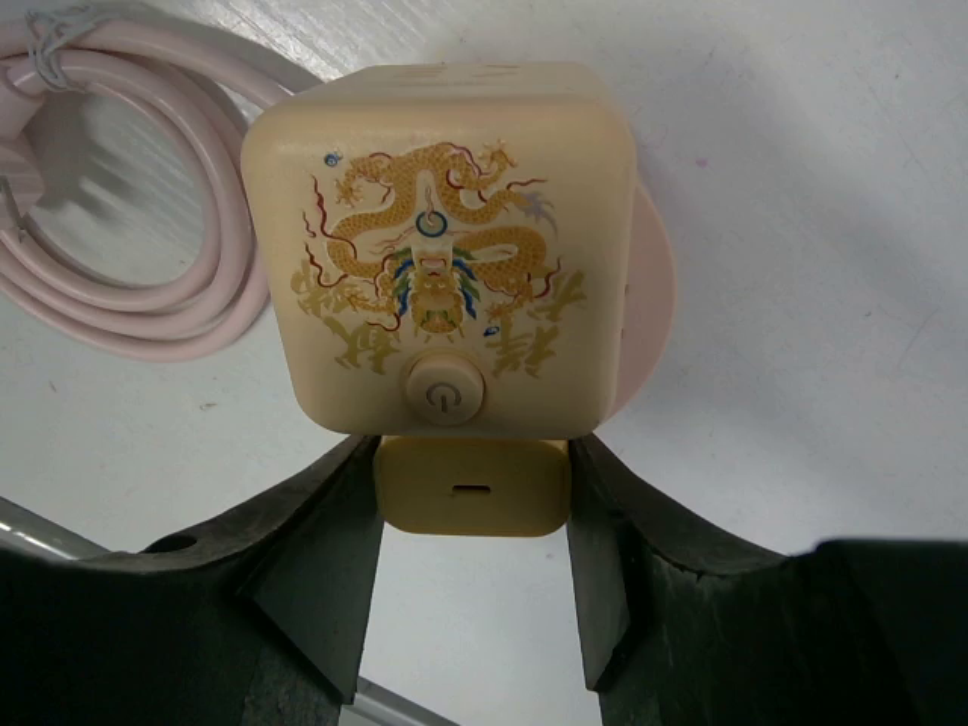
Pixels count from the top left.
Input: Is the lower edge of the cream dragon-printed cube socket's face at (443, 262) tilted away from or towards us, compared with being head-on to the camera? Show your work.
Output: Normal (right, down, forward): (-0.10, 0.49, -0.86)
Result: Away.
